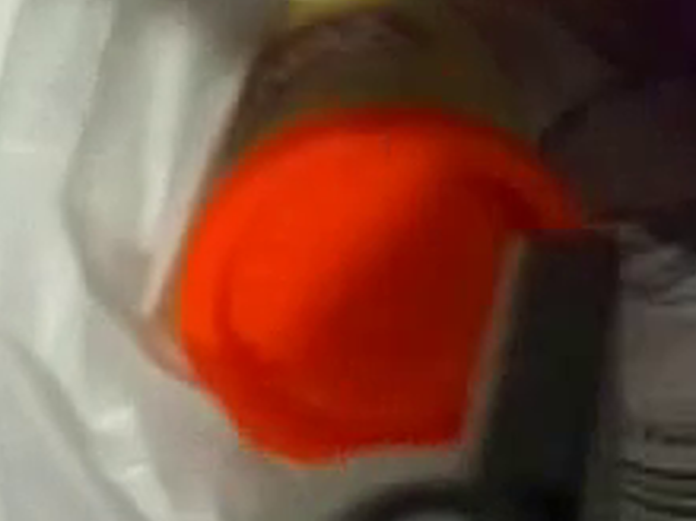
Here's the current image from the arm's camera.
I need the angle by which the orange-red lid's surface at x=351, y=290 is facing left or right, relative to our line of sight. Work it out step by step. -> Normal (right, down, forward): x=0.14, y=0.47, z=-0.87
Result: Right by 10 deg
